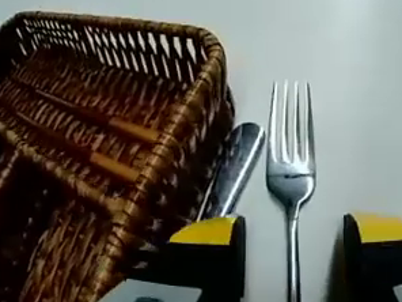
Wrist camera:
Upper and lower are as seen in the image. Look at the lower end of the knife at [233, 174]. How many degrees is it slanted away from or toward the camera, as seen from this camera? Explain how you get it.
Ends: lower [211, 226]; upper [255, 122]
Axis, upper to lower (right, down, forward): [-0.43, 0.83, -0.37]
Result: Toward by 21°.
